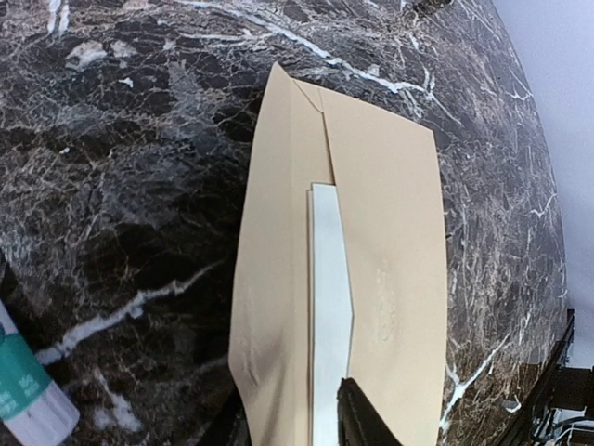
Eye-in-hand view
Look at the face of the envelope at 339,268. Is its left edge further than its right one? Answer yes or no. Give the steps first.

Normal (right, down, forward): [0.53, -0.13, -0.84]
Result: no

